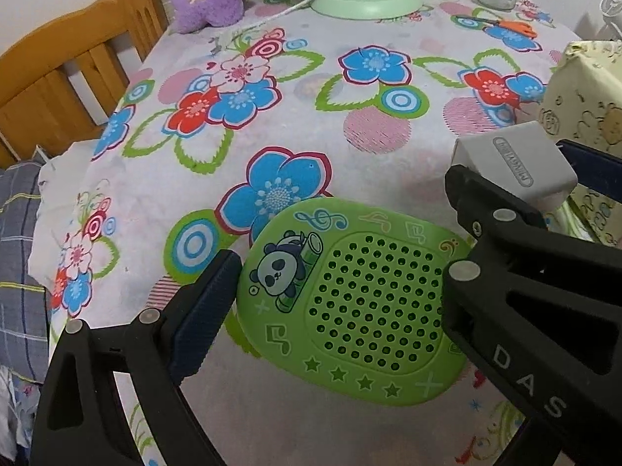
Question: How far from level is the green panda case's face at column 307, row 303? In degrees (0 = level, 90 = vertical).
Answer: 5 degrees

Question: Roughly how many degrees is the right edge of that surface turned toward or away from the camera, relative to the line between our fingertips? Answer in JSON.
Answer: {"direction": "toward", "degrees": 1}

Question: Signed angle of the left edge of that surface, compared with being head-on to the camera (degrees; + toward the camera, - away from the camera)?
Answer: -9

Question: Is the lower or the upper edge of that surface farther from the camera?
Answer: the upper edge

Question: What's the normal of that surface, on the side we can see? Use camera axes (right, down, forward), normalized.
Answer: x=-0.14, y=-0.38, z=-0.92

